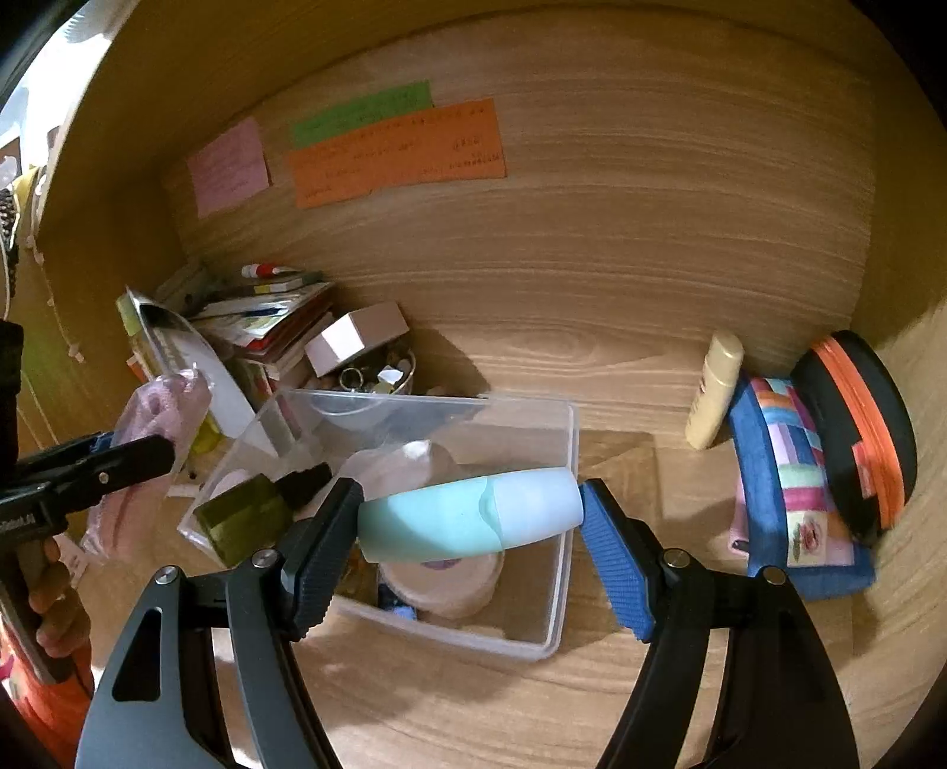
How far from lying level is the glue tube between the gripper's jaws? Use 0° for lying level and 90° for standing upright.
4°.
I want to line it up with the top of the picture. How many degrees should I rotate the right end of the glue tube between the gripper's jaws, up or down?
Turn it 11° down.
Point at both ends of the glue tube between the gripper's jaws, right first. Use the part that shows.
(579, 493) and (358, 537)
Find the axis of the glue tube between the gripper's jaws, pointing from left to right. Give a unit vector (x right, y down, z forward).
(0.98, -0.18, 0.11)
